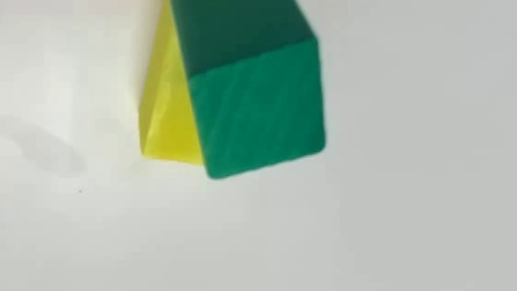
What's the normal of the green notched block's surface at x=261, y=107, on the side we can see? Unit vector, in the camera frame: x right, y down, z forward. x=0.17, y=0.48, z=-0.86
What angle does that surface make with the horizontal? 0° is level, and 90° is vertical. 1°
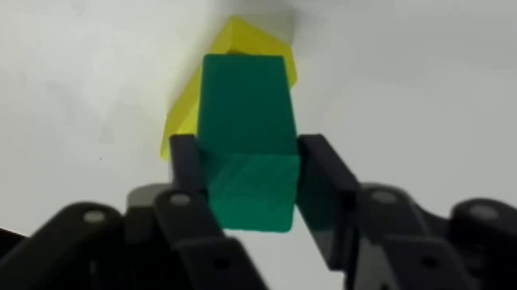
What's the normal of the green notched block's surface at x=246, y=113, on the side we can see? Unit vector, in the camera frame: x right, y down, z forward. x=0.06, y=-0.79, z=-0.61
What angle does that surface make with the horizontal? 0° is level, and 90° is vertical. 88°
